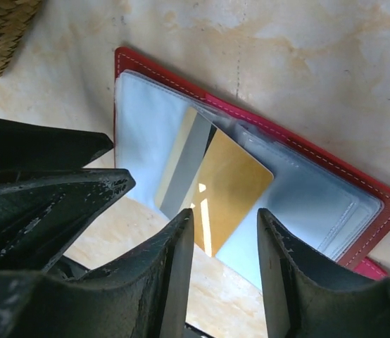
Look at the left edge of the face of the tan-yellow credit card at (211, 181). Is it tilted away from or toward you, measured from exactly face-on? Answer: Away from me
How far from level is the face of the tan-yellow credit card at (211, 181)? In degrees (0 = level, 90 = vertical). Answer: 2 deg
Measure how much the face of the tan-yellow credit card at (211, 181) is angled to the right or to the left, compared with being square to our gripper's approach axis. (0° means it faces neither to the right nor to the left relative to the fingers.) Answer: 32 deg to the left
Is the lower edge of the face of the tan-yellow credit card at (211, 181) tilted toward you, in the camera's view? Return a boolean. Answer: False
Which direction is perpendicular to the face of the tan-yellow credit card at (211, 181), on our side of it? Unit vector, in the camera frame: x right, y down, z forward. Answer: [-0.60, 0.44, -0.67]
